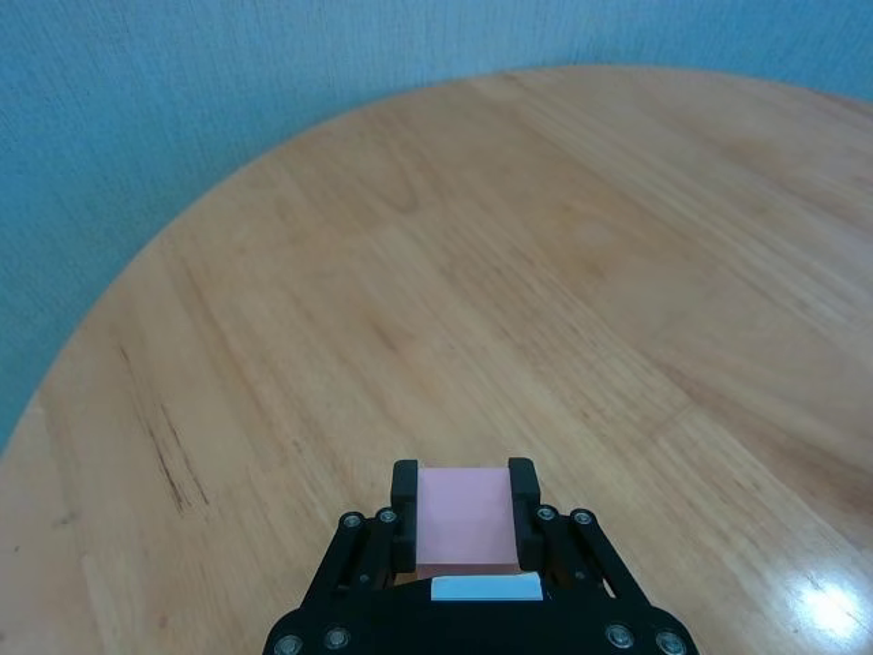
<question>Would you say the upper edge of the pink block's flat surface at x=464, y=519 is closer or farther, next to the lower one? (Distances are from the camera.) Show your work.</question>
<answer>Normal (right, down, forward): (-0.04, -0.69, -0.72)
Result: farther</answer>
